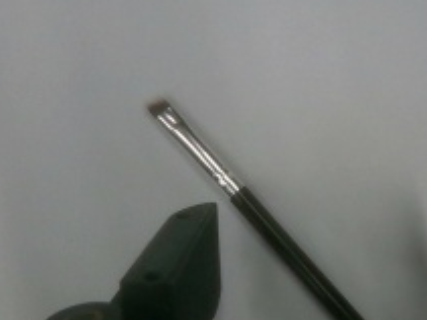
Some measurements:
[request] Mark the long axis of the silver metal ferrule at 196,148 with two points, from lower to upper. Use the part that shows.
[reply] 237,191 and 153,102
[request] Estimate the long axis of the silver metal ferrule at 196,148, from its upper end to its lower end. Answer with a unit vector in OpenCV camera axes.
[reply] (0.67, 0.70, -0.24)
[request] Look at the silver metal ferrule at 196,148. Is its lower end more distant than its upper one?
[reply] no
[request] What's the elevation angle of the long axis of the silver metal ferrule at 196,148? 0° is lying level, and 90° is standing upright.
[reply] 0 degrees
